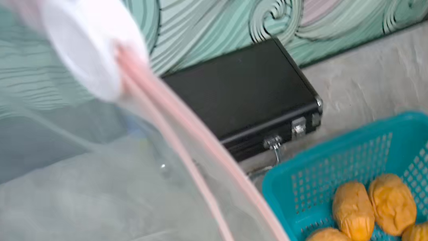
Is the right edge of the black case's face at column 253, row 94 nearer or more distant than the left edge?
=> nearer
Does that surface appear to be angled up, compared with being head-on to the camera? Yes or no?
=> yes
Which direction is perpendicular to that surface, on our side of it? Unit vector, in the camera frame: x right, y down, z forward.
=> [-0.22, -0.72, -0.65]
